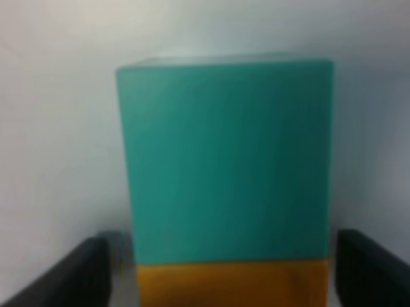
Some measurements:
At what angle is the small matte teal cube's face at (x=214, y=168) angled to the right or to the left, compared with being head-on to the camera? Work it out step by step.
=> Normal (right, down, forward): (0.03, 0.26, -0.97)
Result: 3 degrees right
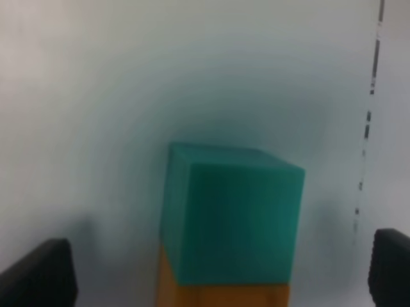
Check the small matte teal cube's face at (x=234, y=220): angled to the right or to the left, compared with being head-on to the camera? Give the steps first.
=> Normal (right, down, forward): (0.29, 0.15, -0.95)
Result: right
